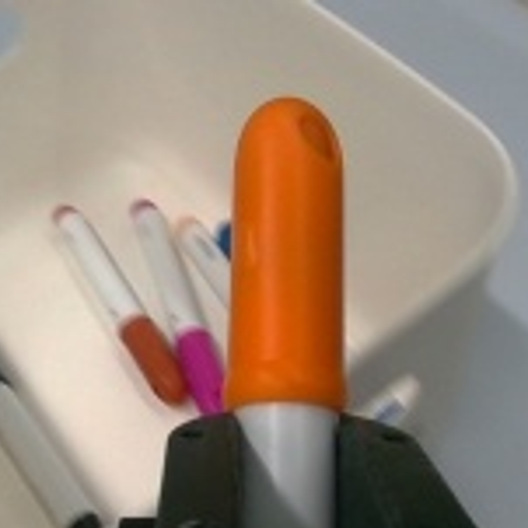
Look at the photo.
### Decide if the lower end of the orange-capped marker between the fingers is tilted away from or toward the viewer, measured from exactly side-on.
Toward

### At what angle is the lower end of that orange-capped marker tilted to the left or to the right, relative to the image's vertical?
0°

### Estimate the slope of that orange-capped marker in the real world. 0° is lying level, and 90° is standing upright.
13°

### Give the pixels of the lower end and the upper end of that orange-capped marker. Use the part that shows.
(286,409) and (288,99)

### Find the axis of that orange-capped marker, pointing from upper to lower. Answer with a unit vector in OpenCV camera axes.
(-0.01, 0.91, -0.42)

